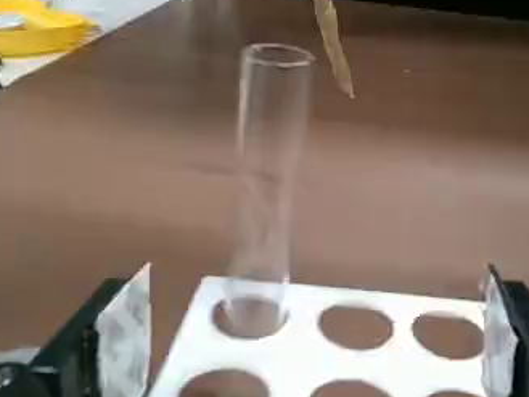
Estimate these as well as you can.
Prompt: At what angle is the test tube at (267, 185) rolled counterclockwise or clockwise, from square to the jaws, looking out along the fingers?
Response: clockwise by 7 degrees

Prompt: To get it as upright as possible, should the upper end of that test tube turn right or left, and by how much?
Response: 0 degrees

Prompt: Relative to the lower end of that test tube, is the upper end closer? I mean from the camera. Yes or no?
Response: yes

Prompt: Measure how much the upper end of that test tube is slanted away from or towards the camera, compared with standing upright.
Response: away from the camera by 3 degrees

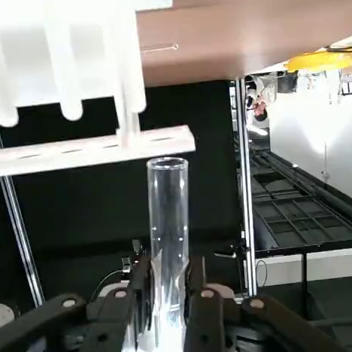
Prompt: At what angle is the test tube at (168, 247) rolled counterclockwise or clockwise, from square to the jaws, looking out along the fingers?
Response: clockwise by 1 degree

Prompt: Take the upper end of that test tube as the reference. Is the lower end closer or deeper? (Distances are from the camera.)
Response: deeper

